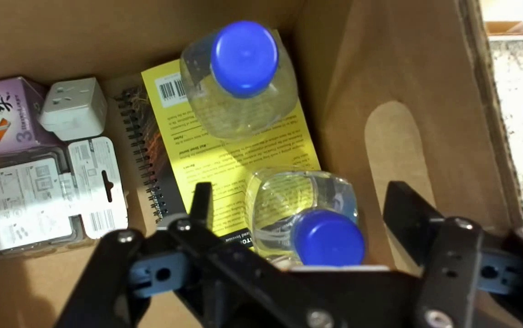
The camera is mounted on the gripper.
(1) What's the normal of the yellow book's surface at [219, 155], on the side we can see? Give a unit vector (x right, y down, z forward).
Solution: [0.03, -0.02, -1.00]
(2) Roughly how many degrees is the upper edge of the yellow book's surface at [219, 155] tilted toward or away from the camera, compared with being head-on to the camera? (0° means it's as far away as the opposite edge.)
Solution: away by 3°
